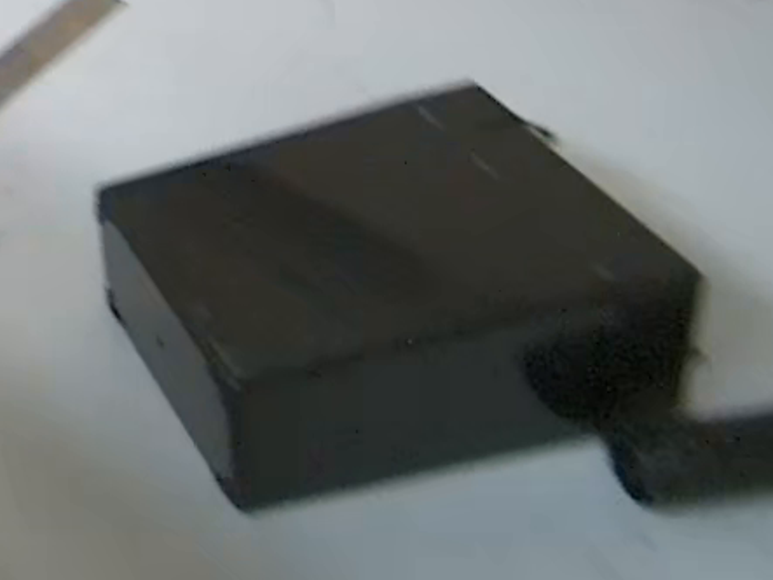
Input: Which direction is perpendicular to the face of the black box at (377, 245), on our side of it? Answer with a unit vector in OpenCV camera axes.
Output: [0.07, -0.66, -0.75]
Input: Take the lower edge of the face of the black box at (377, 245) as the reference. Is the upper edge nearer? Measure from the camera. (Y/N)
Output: N
